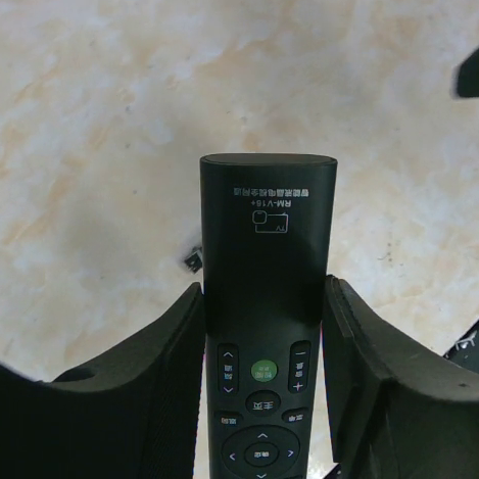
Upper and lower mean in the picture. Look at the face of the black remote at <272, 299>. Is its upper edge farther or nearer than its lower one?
nearer
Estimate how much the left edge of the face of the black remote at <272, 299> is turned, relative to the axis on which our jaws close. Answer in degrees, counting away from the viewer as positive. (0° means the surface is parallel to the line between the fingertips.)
-5
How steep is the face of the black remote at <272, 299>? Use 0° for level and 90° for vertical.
22°
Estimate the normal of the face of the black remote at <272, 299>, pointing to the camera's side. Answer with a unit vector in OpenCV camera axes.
[0.03, 0.37, -0.93]
